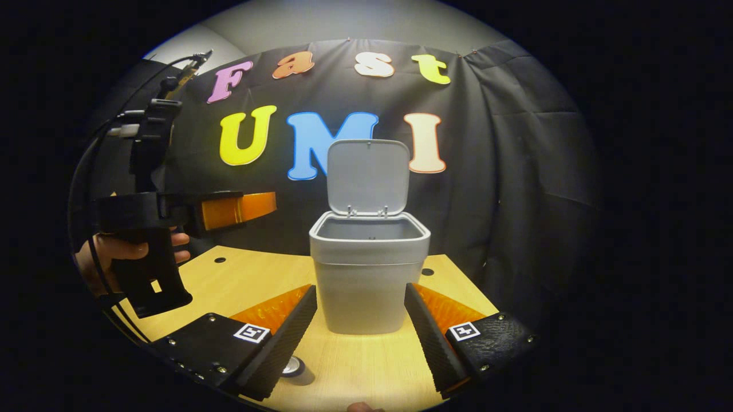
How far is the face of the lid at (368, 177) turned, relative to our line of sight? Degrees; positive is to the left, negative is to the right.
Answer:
-5
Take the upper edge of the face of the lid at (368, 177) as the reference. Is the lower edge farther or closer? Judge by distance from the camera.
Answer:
farther
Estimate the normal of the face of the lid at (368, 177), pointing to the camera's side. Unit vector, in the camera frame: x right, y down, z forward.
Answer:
(0.07, 0.34, -0.94)
